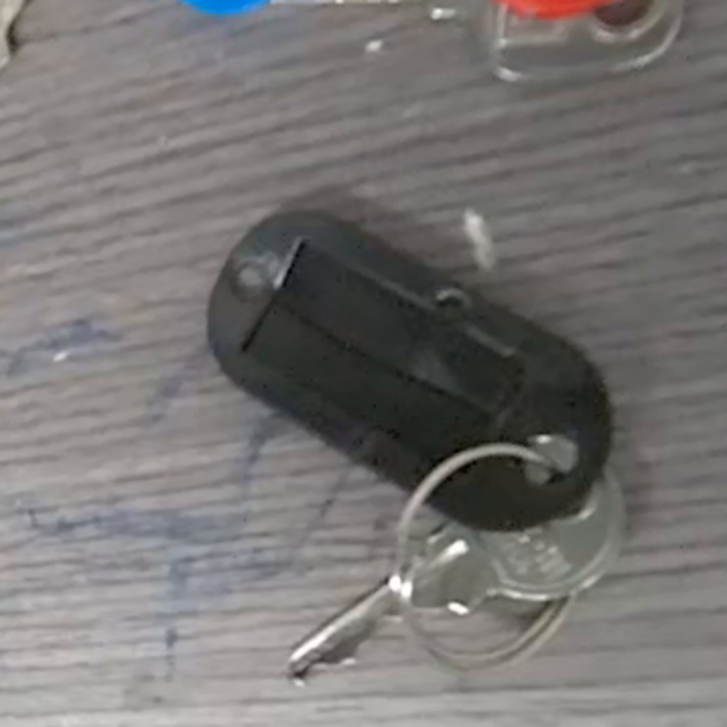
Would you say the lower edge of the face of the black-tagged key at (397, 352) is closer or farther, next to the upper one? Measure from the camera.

closer

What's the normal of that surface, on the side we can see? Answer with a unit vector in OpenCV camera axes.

(-0.12, -0.22, -0.97)

